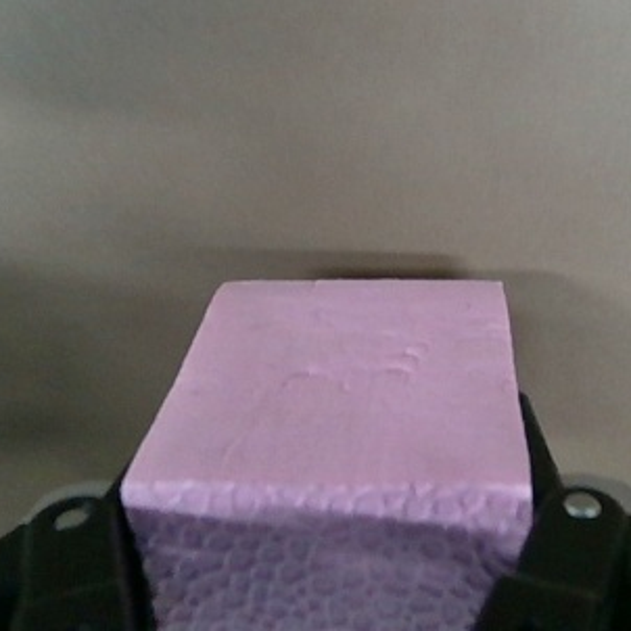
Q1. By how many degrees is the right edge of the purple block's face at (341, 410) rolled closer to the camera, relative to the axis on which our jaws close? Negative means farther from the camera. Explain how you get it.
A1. Normal (right, down, forward): [-0.08, -0.87, -0.48]
Line between the fingertips: [0.99, 0.00, -0.10]
Result: 1

